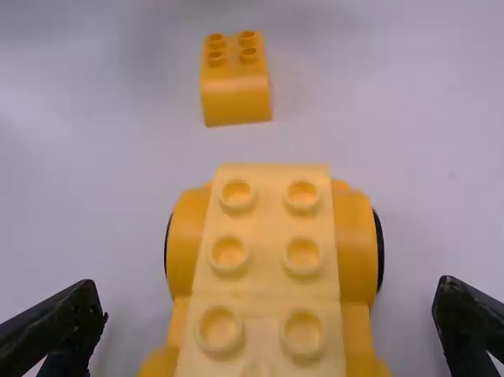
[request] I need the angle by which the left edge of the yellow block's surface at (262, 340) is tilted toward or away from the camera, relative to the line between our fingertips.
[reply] 3° away
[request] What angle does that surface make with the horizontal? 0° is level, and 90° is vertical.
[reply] 1°
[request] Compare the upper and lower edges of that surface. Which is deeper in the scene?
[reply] upper
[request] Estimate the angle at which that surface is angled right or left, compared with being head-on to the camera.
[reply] 4° left
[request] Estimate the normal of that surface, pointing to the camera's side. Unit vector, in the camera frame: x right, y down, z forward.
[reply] (-0.09, -0.62, -0.78)
